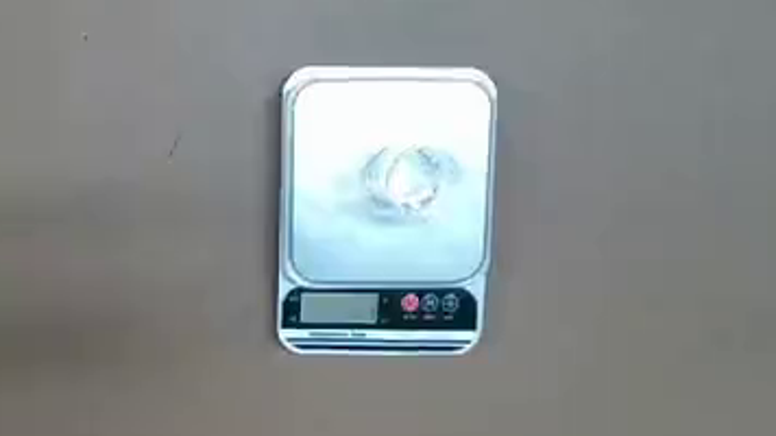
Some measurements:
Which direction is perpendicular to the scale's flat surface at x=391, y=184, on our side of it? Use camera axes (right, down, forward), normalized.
(0.22, 0.15, -0.97)
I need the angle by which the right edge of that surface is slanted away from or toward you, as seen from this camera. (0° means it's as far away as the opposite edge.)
away from me by 13°
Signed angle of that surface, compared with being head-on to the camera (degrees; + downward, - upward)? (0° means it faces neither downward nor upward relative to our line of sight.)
6
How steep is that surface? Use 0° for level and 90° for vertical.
1°
